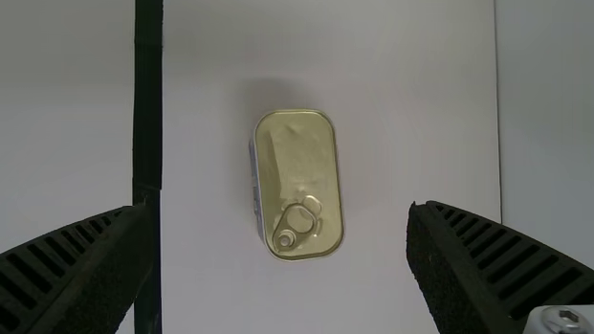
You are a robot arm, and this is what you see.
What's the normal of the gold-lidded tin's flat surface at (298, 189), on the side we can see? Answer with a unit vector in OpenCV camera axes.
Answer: [0.19, -0.06, -0.98]
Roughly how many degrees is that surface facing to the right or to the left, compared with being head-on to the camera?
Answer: to the right by 11°
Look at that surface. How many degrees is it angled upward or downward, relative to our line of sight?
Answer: 0°
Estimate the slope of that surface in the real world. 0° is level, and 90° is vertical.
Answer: 4°
